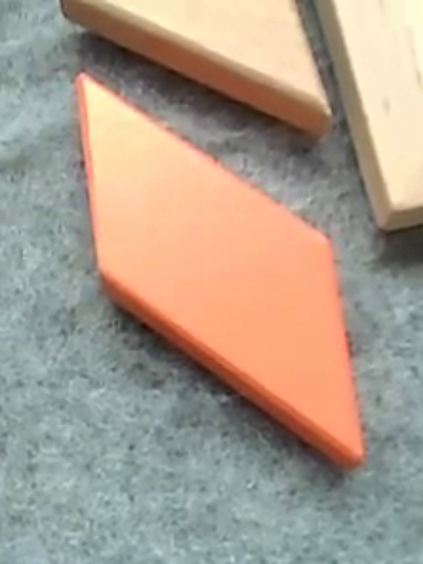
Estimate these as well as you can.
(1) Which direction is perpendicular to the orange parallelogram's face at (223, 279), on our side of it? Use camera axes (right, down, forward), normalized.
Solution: [0.07, -0.32, -0.94]
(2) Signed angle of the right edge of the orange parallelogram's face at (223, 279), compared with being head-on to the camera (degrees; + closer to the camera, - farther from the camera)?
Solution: -5
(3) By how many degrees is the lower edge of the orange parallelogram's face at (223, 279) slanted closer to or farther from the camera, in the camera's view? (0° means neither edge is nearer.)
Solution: Closer to the camera by 19°
